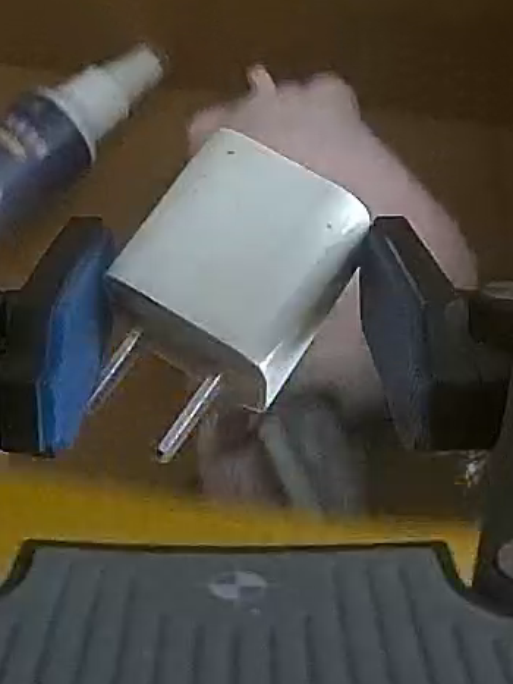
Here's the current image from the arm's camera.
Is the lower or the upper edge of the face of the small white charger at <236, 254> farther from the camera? Upper.
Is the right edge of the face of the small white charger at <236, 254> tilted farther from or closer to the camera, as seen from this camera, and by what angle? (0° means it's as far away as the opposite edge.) 1 degree closer.
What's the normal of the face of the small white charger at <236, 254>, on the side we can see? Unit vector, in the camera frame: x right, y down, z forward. x=0.00, y=-0.29, z=-0.96
